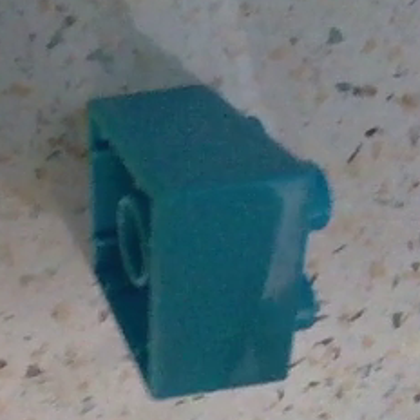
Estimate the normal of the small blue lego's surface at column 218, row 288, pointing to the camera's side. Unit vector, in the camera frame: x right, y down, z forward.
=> [0.32, 0.50, -0.80]
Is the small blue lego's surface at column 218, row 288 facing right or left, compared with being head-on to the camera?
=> right
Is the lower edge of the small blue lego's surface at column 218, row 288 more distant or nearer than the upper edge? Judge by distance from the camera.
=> more distant
